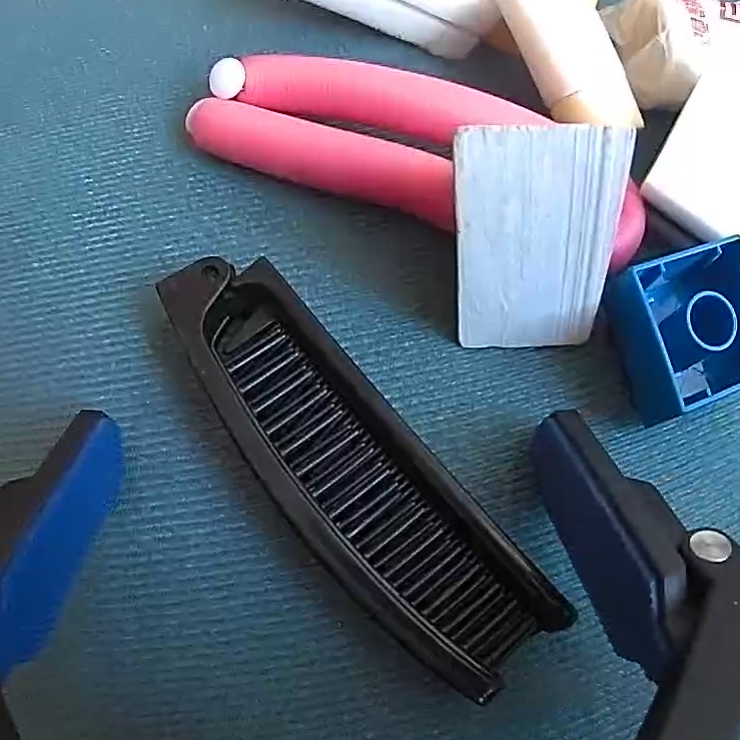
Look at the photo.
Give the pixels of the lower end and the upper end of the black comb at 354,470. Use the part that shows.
520,674 and 197,254
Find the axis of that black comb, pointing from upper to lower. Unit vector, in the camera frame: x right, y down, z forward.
(0.61, 0.75, -0.27)
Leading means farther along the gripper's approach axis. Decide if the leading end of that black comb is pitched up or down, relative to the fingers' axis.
up
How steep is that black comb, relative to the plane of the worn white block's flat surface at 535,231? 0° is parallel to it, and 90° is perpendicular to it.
48 degrees
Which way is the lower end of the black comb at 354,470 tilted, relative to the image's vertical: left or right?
right
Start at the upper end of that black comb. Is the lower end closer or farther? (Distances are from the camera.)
closer
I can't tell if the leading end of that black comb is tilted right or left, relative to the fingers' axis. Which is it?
left
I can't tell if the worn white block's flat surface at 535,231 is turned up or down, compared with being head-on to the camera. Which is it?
down
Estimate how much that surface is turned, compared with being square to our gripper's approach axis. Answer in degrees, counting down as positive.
29
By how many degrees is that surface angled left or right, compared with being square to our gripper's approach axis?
6 degrees left
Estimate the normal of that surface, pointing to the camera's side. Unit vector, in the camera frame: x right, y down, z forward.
(-0.04, 0.82, -0.57)
